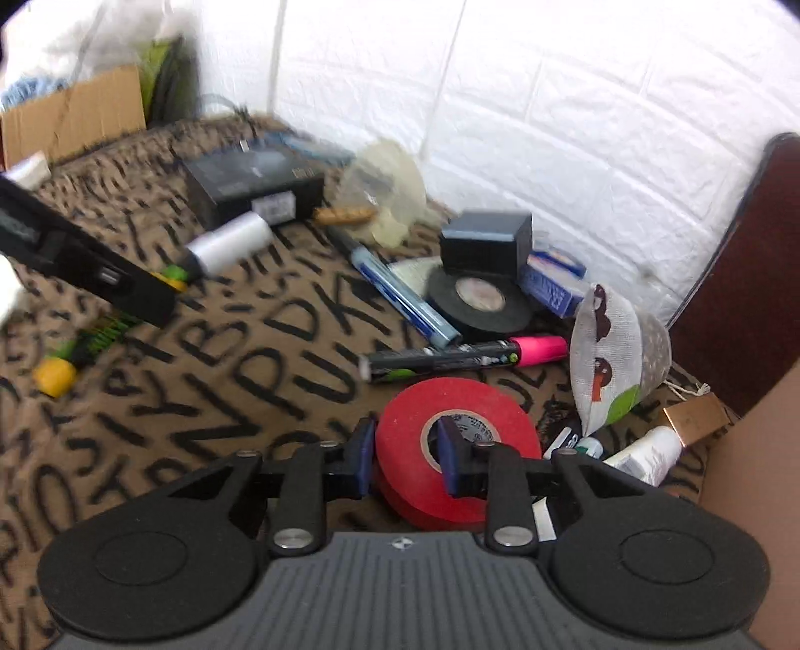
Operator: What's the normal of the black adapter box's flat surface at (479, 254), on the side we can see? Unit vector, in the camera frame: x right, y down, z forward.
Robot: x=-0.38, y=0.69, z=-0.62
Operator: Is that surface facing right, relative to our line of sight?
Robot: No.
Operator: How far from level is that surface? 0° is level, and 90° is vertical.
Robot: 84 degrees.
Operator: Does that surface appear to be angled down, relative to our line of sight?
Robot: Yes.
